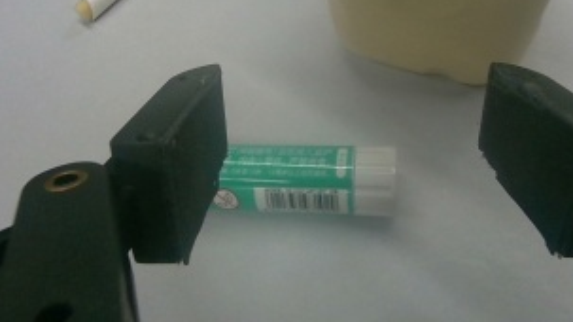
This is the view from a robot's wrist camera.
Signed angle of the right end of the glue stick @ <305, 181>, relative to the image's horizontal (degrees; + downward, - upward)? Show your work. Ends: right <395, 182>; left <214, 179>
Result: 1
